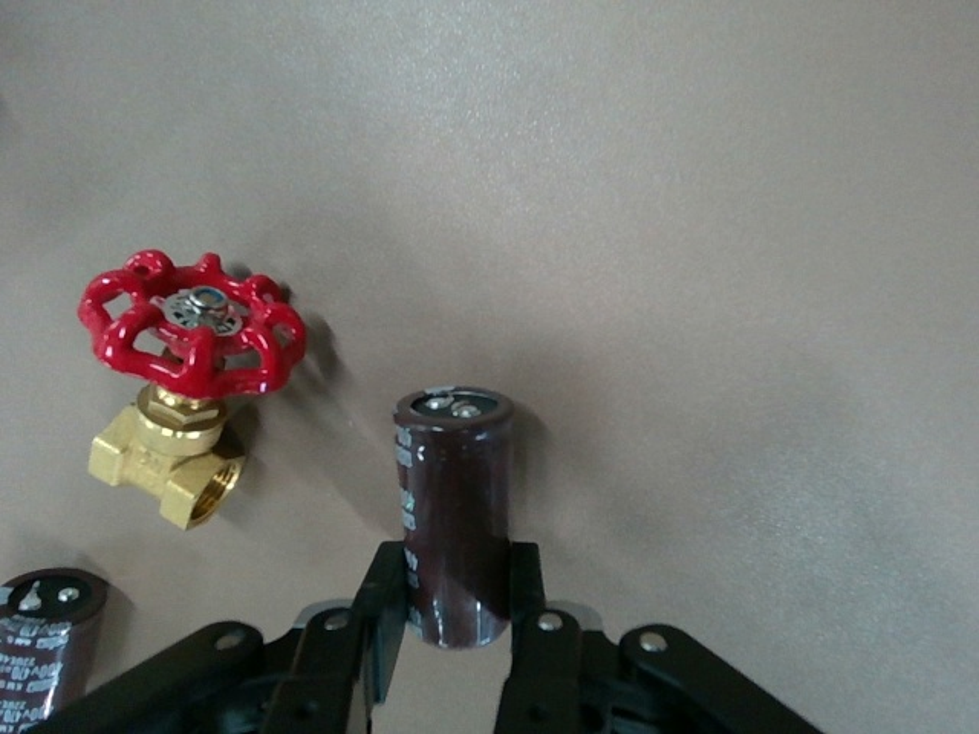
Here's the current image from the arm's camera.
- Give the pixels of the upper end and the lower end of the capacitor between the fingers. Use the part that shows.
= 449,387 and 460,648
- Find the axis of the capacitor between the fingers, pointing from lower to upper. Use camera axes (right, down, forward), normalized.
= x=-0.03, y=-0.99, z=-0.17
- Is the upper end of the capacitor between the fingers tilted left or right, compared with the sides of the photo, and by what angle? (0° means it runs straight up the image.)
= left by 3 deg
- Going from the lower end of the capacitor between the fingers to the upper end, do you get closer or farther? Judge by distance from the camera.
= closer
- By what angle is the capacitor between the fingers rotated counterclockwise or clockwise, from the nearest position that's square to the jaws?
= 0 deg
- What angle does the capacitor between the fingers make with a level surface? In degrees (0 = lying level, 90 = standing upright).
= 0 deg
